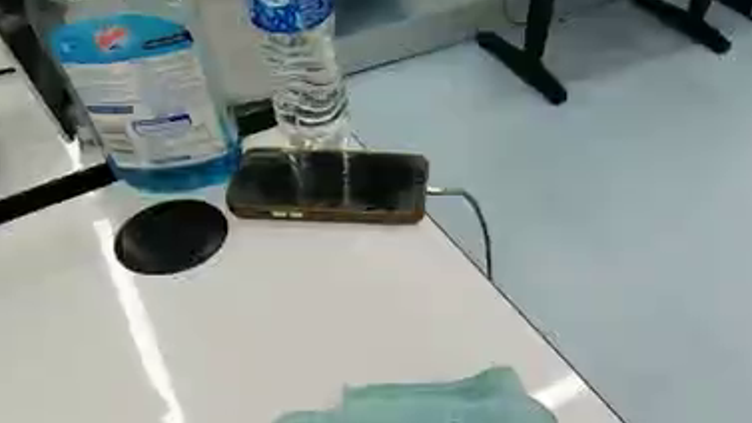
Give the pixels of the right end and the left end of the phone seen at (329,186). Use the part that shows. (426,195) and (224,178)
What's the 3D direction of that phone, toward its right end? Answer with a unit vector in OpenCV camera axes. x=0.98, y=0.06, z=-0.19
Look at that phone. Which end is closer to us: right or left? Right.
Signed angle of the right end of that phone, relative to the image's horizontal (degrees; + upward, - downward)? -5
